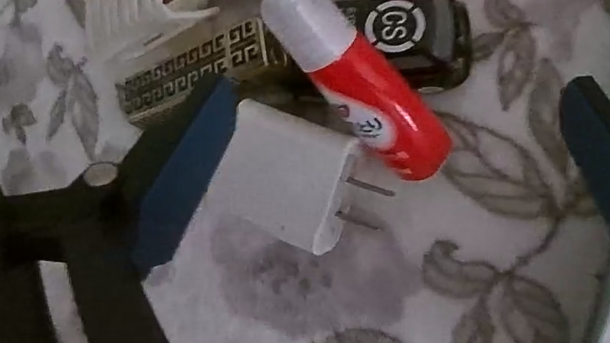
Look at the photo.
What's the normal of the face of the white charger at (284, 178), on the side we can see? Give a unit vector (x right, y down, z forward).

x=-0.33, y=0.00, z=-0.95

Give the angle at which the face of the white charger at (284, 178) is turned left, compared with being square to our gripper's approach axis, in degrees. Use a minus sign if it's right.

12

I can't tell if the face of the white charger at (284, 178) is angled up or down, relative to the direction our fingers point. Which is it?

up

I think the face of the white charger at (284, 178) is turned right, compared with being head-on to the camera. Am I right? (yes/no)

no

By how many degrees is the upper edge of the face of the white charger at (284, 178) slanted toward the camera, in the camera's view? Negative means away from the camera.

1

